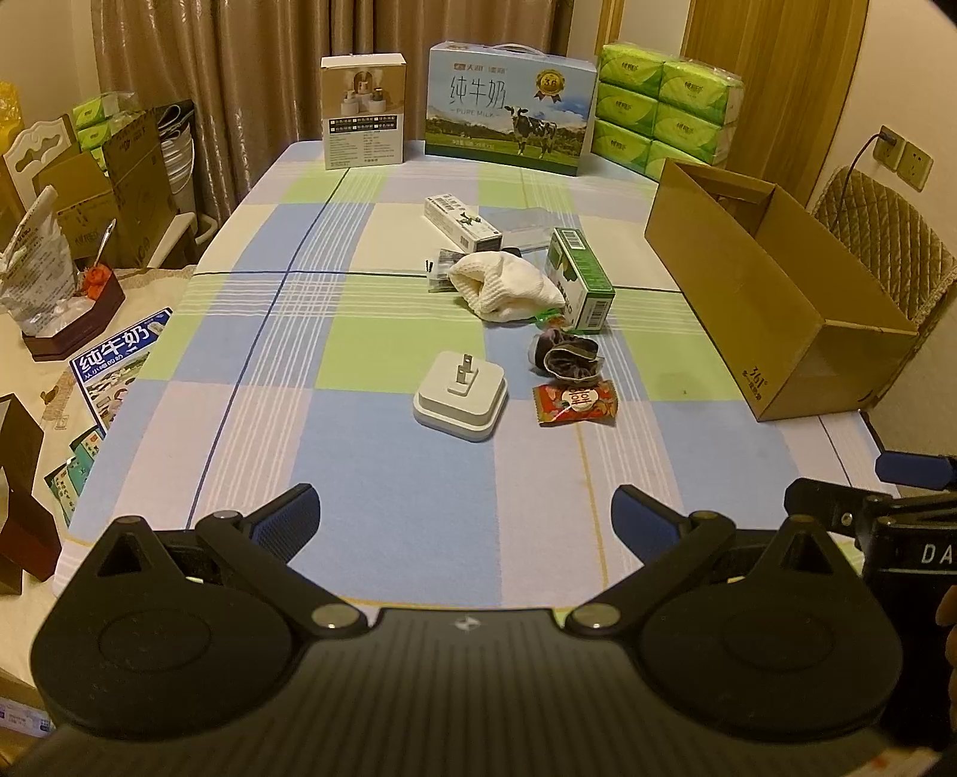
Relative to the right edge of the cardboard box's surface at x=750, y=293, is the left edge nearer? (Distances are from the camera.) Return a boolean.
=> false
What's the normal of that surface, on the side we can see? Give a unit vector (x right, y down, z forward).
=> (-0.99, 0.05, -0.10)
